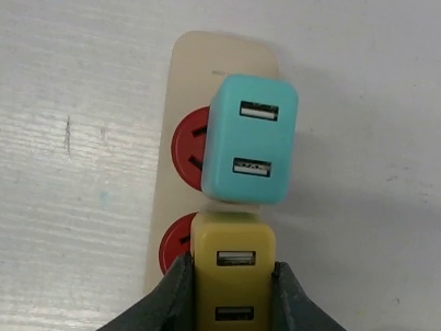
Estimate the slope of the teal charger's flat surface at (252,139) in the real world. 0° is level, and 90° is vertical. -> 2°.
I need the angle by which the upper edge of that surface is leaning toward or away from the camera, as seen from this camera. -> 6° away from the camera.
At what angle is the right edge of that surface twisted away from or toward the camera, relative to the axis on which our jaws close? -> 6° away from the camera.
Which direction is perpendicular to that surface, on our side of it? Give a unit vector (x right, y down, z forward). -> (0.02, -0.04, -1.00)
